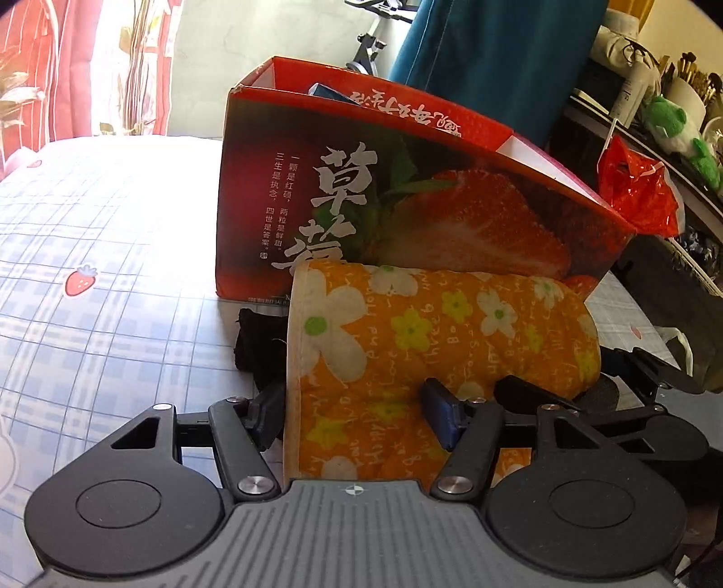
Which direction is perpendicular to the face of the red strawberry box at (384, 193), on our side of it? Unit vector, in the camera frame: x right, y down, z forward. [0.14, 0.69, -0.71]
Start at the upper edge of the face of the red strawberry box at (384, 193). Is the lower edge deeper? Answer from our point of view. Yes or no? yes
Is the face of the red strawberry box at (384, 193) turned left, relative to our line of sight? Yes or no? no
